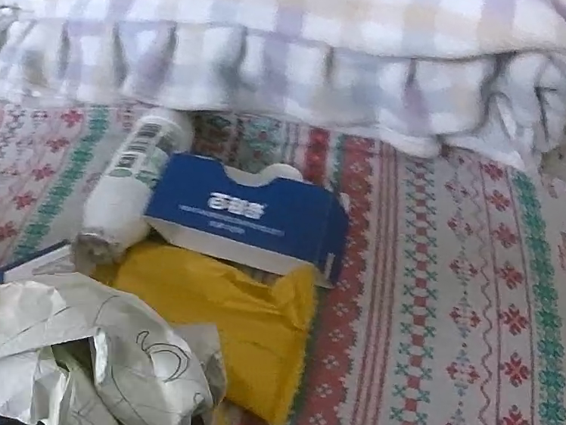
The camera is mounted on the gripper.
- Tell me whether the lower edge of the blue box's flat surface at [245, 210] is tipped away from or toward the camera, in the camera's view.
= Toward the camera.
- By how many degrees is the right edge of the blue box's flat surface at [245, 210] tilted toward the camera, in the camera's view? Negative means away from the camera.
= -3
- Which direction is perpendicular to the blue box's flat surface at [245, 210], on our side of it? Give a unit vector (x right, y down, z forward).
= [0.11, -0.61, -0.78]
